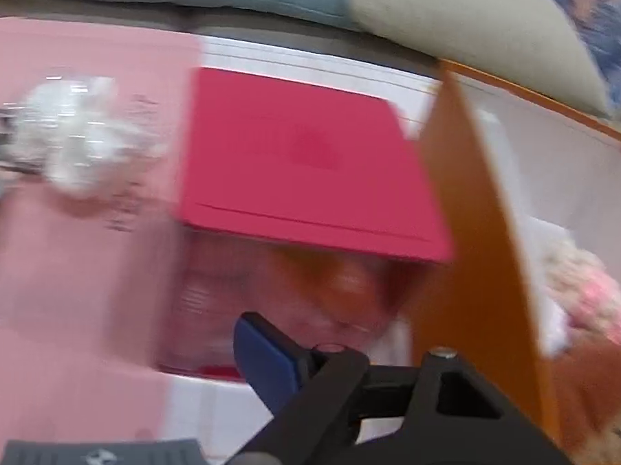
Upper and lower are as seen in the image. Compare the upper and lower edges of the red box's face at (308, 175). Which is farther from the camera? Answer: upper
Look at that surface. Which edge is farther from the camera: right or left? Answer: right
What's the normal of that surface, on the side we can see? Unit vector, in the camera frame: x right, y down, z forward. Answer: (0.29, -0.65, -0.70)
